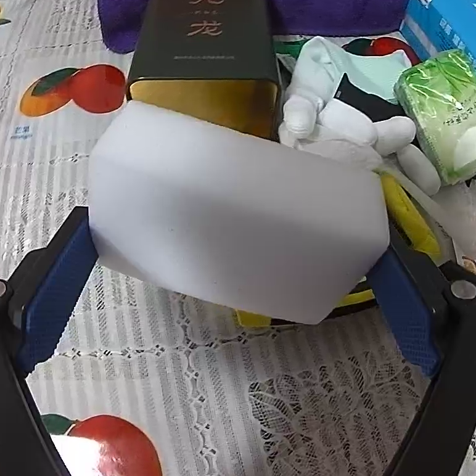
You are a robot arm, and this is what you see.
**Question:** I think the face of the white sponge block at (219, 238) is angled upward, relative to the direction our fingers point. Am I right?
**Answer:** no

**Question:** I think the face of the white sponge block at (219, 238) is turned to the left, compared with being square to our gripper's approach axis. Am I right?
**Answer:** yes

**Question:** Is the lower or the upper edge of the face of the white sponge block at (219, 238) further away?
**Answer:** the lower edge

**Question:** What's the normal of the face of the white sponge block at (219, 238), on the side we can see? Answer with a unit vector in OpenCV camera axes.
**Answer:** (-0.14, 0.70, -0.70)

